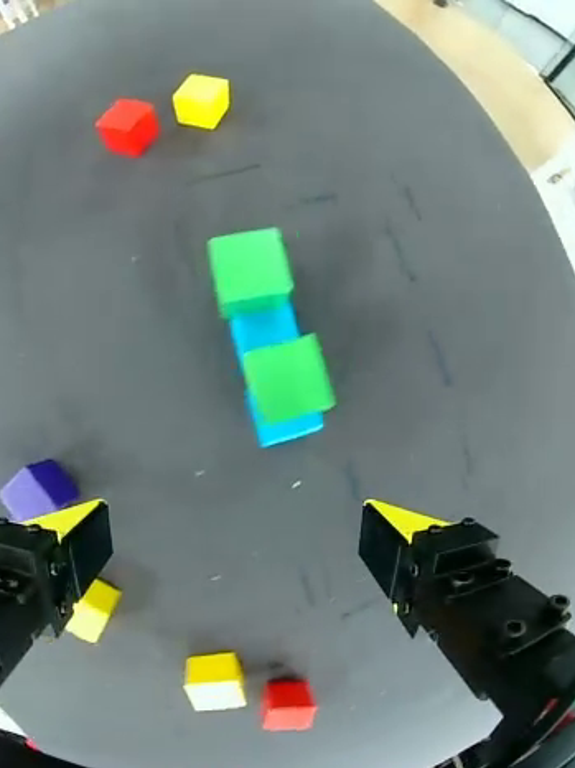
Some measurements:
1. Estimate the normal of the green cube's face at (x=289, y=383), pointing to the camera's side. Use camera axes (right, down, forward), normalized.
(0.13, -0.04, -0.99)
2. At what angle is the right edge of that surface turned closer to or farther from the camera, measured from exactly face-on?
Farther by 8°.
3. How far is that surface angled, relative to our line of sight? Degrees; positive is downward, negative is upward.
-2
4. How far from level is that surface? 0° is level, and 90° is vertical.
2°.
